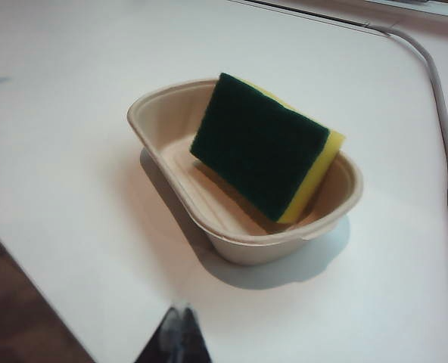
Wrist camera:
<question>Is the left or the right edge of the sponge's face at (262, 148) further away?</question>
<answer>left</answer>
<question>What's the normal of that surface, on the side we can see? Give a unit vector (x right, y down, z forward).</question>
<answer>[-0.64, -0.04, -0.77]</answer>
